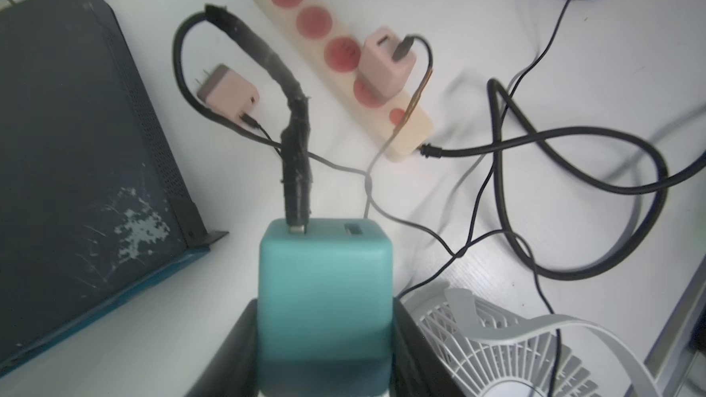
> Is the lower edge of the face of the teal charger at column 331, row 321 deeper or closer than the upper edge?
Deeper
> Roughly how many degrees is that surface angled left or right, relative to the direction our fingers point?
2 degrees right
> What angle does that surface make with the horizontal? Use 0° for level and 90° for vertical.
16 degrees
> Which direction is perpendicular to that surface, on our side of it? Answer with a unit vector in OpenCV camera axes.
(0.14, 0.16, -0.98)
